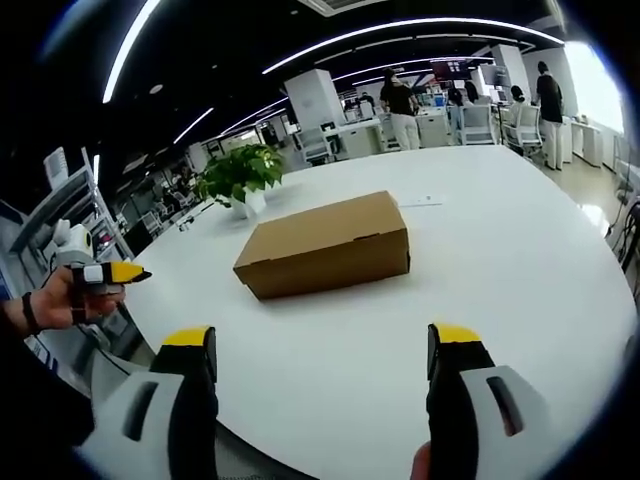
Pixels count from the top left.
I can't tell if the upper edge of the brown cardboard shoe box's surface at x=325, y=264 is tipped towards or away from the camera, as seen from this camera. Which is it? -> towards the camera
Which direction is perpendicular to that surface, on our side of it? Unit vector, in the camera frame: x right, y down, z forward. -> [-0.07, 0.59, -0.81]
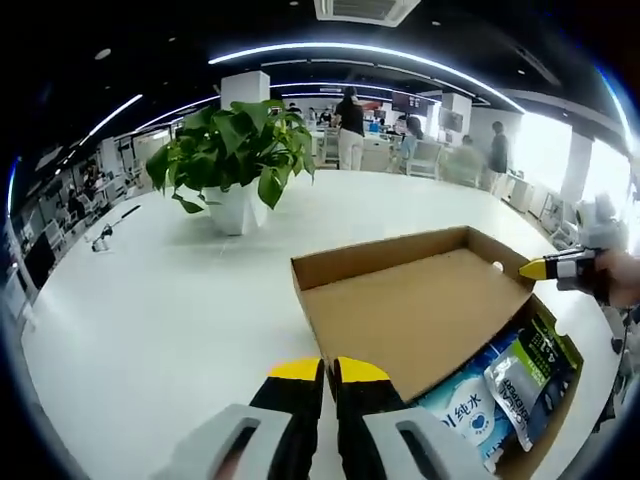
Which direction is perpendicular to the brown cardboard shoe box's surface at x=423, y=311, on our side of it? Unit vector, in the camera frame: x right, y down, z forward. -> [-0.04, -0.87, -0.49]
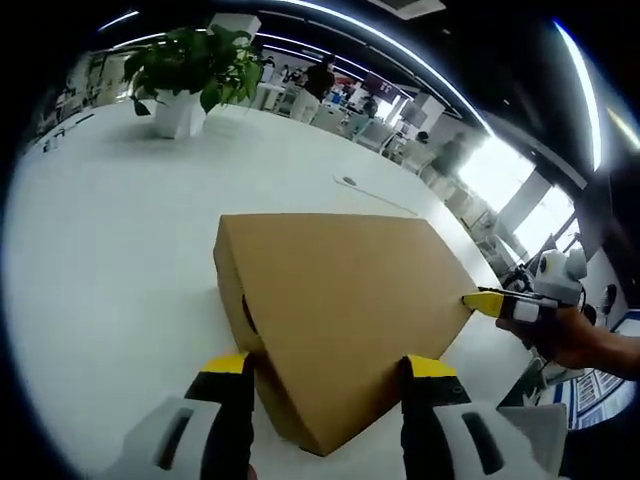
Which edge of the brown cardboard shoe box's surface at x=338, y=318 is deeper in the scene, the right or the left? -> the right edge
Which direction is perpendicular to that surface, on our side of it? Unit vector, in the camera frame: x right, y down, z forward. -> [0.39, -0.67, -0.63]
